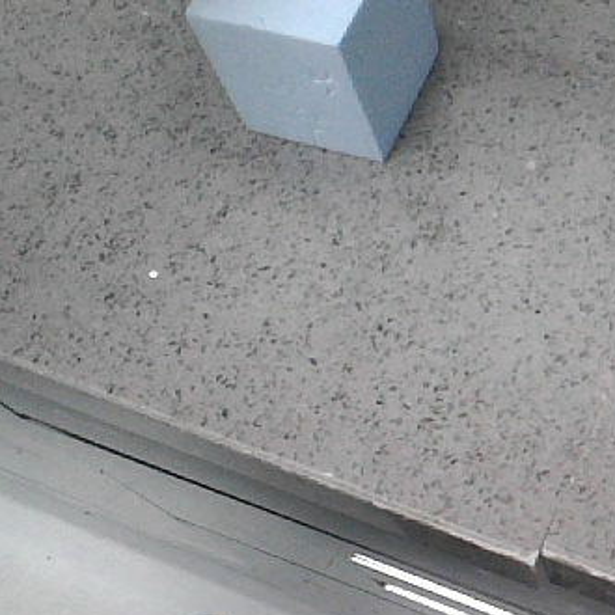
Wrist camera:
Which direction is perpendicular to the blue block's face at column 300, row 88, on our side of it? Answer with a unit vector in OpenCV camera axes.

(-0.43, 0.84, -0.34)

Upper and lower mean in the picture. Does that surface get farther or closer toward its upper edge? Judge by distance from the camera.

Closer

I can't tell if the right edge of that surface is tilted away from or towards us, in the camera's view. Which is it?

Towards

